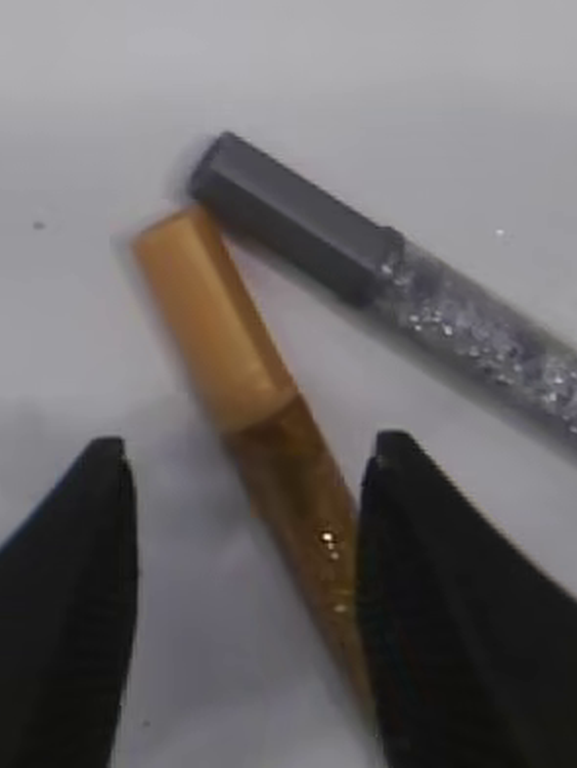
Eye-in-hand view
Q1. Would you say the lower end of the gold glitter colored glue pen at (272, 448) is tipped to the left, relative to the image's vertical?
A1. No

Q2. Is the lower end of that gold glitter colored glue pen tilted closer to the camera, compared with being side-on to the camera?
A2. No

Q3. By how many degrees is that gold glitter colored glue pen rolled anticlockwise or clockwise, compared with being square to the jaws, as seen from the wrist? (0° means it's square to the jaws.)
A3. Anticlockwise by 24 deg

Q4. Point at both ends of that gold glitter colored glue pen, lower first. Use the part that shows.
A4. (387, 705) and (168, 217)

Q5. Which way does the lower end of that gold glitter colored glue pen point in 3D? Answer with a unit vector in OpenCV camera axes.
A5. x=0.39, y=0.87, z=0.30

